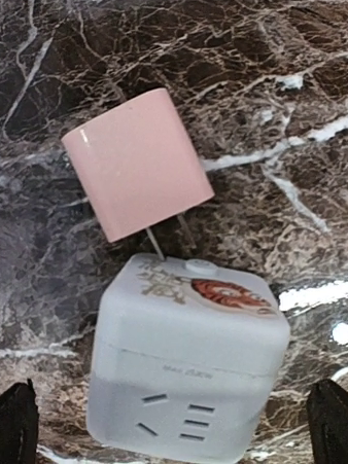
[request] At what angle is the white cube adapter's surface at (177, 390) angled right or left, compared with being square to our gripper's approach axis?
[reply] left by 4°
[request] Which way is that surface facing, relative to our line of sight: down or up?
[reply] down
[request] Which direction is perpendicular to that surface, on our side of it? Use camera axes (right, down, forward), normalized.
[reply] x=-0.07, y=0.14, z=-0.99
